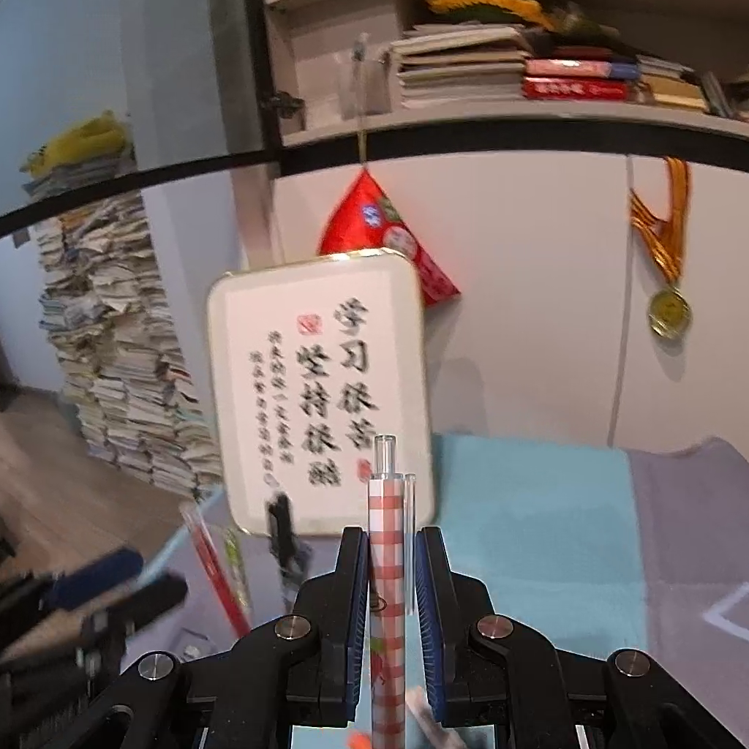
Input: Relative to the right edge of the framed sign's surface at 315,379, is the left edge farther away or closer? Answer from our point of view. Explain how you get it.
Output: Normal (right, down, forward): x=-0.14, y=0.02, z=-0.99
Result: farther away
